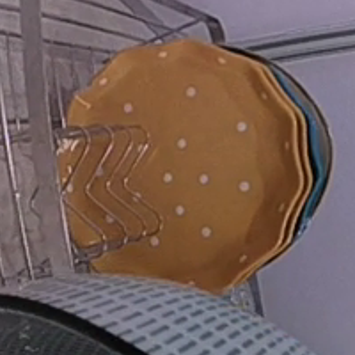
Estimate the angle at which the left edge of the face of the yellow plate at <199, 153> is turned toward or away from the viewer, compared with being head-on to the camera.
6 deg away from the viewer
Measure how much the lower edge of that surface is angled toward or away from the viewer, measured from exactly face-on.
1 deg away from the viewer
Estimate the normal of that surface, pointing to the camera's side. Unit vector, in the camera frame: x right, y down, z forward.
(-0.15, 0.05, -0.99)
